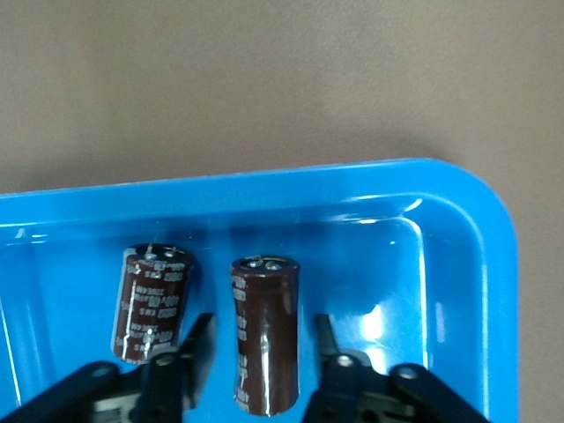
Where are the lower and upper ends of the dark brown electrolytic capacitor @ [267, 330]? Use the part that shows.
[269, 416] and [265, 255]
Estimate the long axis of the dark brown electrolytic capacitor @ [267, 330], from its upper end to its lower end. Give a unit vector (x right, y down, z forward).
x=0.02, y=0.99, z=0.17
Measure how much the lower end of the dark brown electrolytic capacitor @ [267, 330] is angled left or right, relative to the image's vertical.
right by 2 deg
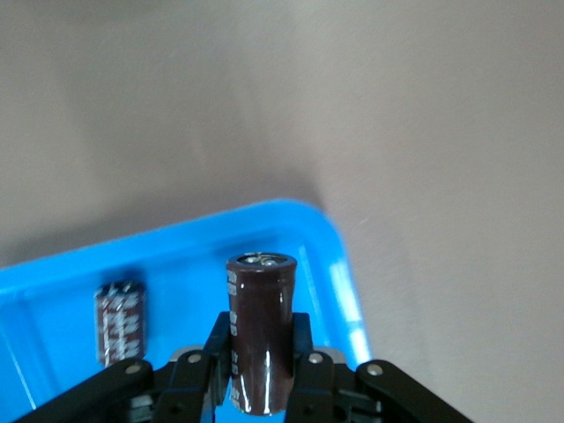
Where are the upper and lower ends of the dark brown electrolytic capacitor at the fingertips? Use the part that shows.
[261, 253] and [261, 414]
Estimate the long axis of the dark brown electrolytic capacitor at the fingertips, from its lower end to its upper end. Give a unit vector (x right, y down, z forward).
x=0.00, y=-1.00, z=-0.04
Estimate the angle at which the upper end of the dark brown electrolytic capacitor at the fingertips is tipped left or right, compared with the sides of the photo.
0 deg
